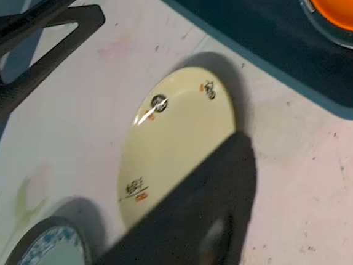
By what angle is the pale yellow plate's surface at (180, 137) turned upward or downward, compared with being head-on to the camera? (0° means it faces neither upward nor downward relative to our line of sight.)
0 deg
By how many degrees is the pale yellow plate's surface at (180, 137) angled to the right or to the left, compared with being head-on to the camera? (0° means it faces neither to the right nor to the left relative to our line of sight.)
To the left by 48 deg
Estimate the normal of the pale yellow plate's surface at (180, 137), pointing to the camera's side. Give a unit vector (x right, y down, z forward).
(-0.75, 0.00, -0.66)
